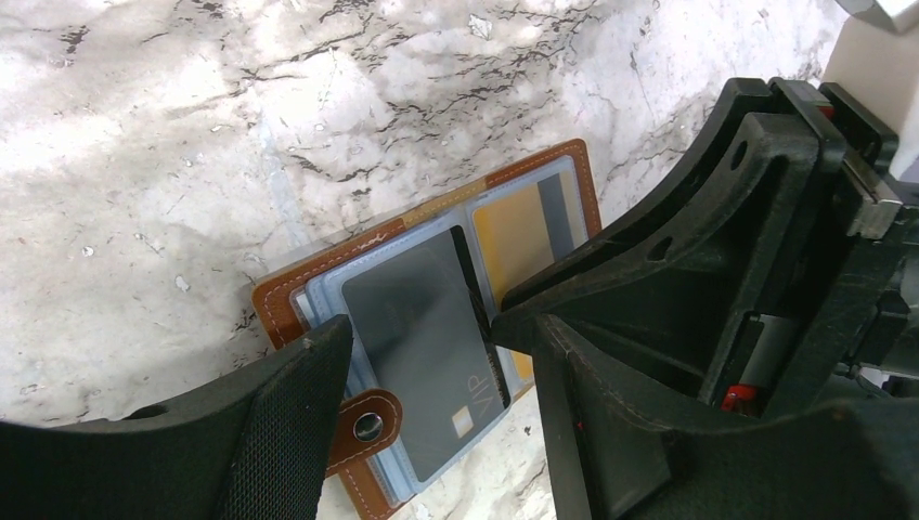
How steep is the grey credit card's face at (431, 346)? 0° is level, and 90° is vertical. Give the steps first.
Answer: Normal (right, down, forward): [0.57, 0.05, -0.82]
Up: [0.57, 0.12, -0.81]
Result: 4°
